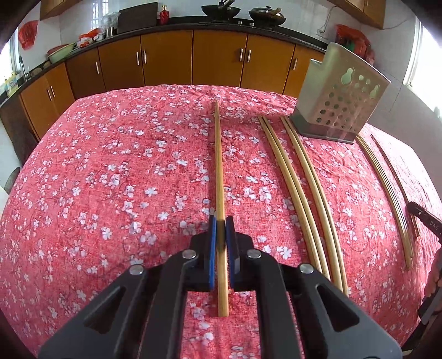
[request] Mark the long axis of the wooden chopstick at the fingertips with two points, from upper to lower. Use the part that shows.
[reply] [216, 100] and [223, 316]
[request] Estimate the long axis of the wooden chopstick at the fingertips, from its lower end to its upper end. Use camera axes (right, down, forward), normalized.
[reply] [-0.03, -0.79, 0.61]
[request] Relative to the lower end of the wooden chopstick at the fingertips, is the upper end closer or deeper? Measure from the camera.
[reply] Deeper
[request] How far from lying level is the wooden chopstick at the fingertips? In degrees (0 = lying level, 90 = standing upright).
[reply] 0°
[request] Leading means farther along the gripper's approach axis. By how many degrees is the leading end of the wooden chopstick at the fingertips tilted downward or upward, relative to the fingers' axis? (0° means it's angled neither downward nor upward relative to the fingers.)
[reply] 37° upward
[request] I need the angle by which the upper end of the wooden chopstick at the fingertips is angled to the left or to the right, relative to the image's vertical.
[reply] 2° to the left
